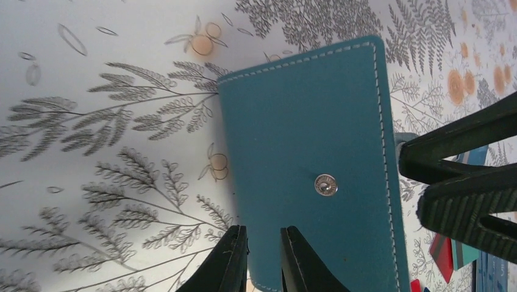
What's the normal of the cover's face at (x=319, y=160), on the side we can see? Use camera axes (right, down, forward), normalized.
(-0.58, 0.13, -0.80)
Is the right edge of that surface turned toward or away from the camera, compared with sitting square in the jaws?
toward
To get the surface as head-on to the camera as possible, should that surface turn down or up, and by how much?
turn it up by 11 degrees
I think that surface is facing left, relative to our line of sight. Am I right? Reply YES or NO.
YES
